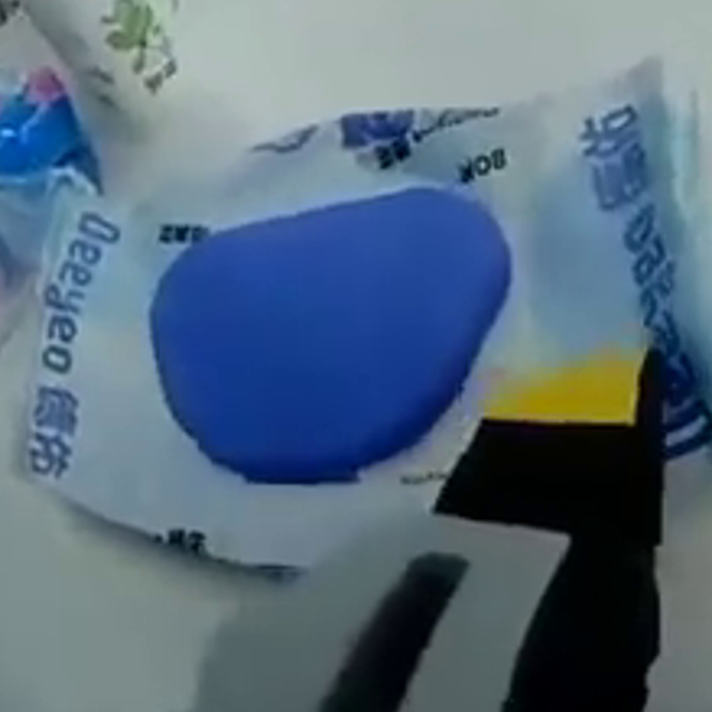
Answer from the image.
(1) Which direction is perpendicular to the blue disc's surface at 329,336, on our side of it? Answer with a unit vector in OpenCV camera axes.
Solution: (-0.51, -0.41, -0.76)
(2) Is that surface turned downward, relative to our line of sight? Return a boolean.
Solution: false
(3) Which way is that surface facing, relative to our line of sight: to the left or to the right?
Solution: to the left
